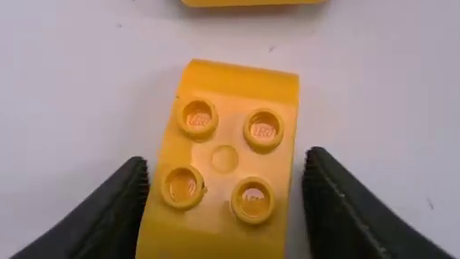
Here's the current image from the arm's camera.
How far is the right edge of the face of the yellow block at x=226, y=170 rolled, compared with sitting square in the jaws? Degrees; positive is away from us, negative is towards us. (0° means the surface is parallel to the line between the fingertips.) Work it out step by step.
Normal (right, down, forward): (-0.04, -0.21, -0.98)
Line between the fingertips: (1.00, -0.01, 0.01)
Result: -3
